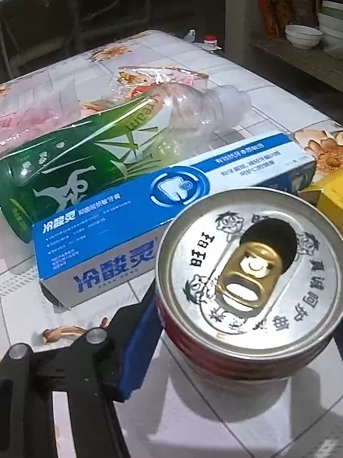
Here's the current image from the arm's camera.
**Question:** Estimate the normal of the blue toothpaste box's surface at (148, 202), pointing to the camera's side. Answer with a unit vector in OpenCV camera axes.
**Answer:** x=-0.13, y=-0.60, z=-0.79

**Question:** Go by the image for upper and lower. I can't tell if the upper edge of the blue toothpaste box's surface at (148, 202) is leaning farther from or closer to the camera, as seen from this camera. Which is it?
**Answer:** farther

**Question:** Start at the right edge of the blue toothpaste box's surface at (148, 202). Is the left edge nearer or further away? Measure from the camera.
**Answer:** further away

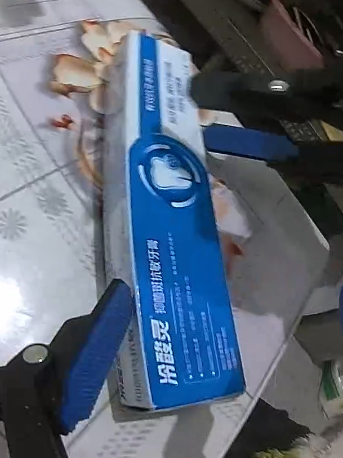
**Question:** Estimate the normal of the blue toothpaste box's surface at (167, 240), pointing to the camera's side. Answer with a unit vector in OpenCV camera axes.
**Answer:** x=0.50, y=-0.36, z=-0.78

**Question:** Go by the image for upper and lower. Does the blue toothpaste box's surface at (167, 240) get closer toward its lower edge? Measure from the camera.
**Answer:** yes

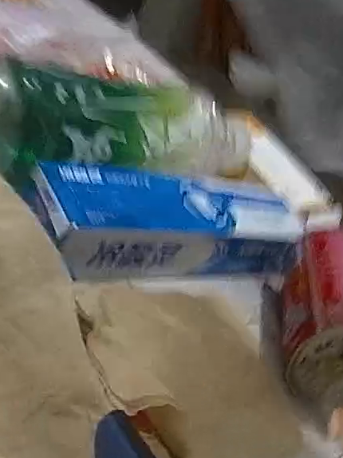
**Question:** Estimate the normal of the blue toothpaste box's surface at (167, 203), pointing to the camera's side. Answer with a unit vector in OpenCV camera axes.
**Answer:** x=0.51, y=-0.69, z=-0.52

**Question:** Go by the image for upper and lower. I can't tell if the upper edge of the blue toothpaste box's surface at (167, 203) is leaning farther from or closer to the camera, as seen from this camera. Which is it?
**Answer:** farther

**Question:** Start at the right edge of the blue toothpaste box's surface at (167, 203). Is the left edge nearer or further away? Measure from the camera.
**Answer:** nearer

